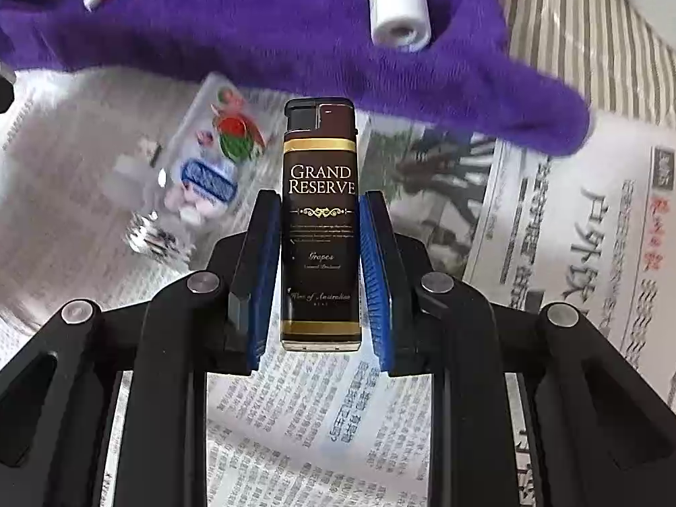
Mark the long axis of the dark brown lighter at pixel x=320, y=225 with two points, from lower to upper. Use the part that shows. x=321, y=351 and x=320, y=98
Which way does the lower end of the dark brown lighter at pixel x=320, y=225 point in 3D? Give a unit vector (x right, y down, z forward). x=0.02, y=1.00, z=-0.09
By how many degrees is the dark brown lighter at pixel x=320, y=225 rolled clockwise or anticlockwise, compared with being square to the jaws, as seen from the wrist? 0°
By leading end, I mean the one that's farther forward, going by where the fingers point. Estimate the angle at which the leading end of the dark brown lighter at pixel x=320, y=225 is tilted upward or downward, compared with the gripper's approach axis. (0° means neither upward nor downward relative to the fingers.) Upward by 48°
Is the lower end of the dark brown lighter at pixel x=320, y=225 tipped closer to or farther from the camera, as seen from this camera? Closer to the camera
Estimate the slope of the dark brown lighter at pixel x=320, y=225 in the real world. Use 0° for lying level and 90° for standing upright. 5°
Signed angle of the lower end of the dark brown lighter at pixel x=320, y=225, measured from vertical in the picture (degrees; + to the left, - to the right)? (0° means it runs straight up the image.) 0
